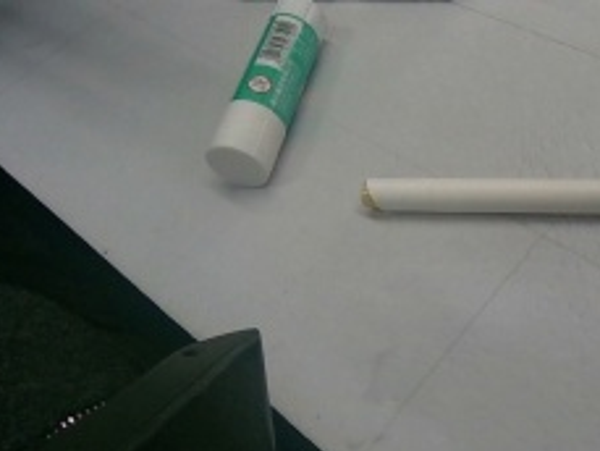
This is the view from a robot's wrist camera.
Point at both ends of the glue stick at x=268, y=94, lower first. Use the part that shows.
x=230, y=182 and x=309, y=0
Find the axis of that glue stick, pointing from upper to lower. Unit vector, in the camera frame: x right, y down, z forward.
[-0.30, 0.83, -0.48]
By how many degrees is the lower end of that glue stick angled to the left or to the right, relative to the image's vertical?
24° left.
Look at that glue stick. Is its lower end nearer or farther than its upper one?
Nearer.
